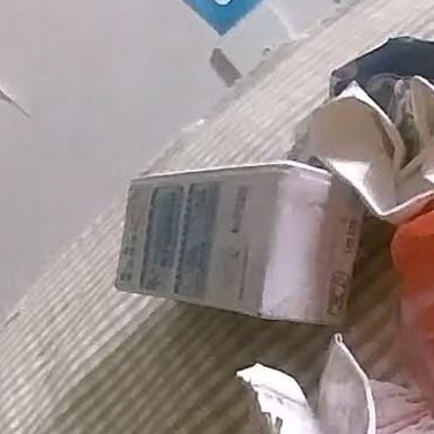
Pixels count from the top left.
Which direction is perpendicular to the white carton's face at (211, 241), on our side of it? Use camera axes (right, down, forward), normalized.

x=-0.83, y=-0.17, z=-0.53

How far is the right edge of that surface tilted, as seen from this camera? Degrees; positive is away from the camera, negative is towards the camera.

-57

